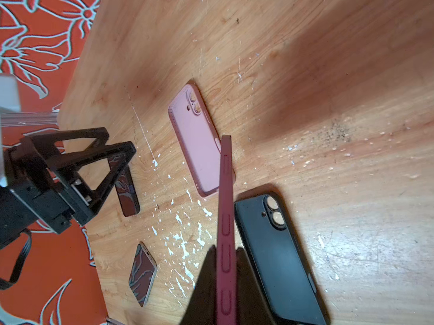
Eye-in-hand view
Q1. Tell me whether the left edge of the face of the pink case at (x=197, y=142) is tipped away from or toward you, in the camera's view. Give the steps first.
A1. Normal (right, down, forward): [-0.67, 0.20, -0.72]
Result: Away from me.

